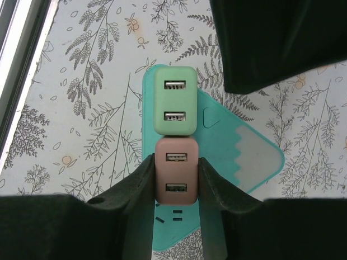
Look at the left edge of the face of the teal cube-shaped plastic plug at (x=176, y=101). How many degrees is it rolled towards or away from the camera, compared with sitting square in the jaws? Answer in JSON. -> {"direction": "away", "degrees": 1}
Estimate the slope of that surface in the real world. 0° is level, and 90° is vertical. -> 14°
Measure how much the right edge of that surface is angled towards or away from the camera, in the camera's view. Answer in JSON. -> {"direction": "towards", "degrees": 2}
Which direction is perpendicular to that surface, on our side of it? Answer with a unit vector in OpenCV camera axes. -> x=-0.05, y=0.01, z=-1.00
